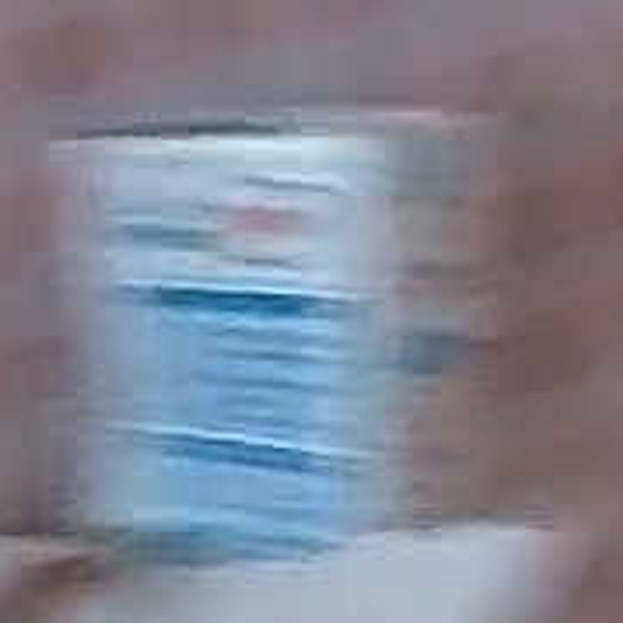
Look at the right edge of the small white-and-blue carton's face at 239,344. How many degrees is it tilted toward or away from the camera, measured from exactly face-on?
38° toward the camera
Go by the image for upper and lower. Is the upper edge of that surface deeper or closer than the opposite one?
closer
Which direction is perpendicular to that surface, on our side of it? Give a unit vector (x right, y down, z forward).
x=-0.57, y=0.25, z=-0.78
